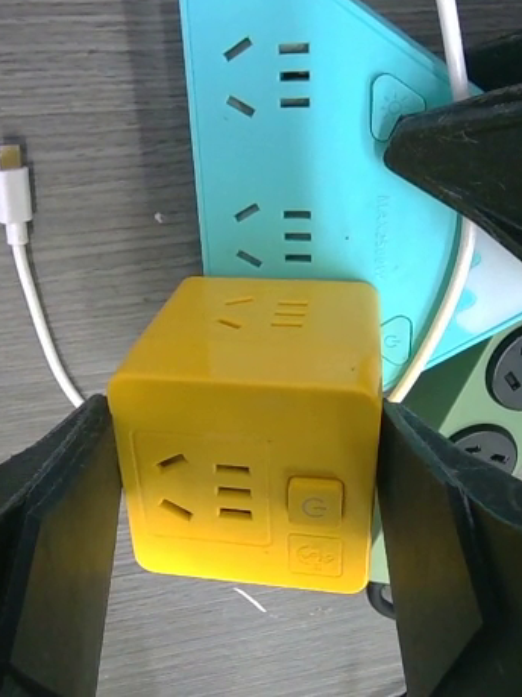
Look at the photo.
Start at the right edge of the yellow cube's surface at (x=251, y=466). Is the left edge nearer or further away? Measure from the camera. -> Further away.
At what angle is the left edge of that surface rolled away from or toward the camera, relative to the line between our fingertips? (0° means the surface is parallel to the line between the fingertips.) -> Away by 9°.
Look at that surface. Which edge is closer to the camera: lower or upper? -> Upper.
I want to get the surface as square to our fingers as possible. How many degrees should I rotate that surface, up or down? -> Turn it down by 28°.
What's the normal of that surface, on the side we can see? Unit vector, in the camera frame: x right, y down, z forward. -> [-0.15, 0.39, -0.91]
